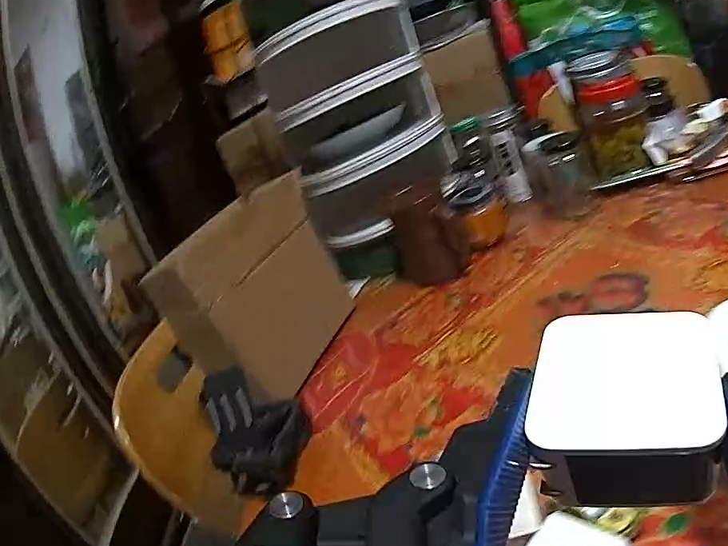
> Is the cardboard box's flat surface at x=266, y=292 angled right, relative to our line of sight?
yes
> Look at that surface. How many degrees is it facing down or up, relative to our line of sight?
12° up
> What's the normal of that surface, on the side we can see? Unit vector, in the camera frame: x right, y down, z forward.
x=0.76, y=-0.18, z=-0.63
